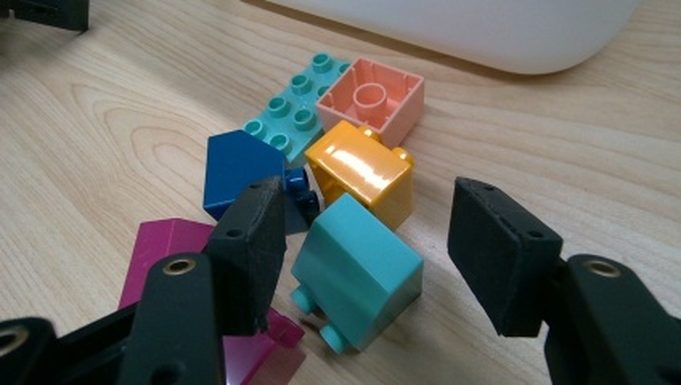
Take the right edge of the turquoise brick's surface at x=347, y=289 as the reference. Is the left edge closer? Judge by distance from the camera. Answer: nope
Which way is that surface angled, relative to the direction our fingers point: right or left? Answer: left
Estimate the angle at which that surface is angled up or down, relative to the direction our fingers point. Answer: up by 7°
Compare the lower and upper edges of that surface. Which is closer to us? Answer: the upper edge
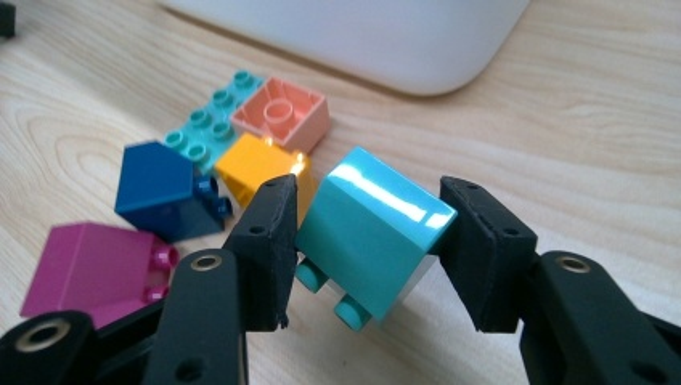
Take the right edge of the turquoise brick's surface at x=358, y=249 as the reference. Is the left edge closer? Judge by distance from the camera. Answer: nope
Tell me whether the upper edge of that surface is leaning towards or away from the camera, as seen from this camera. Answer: towards the camera
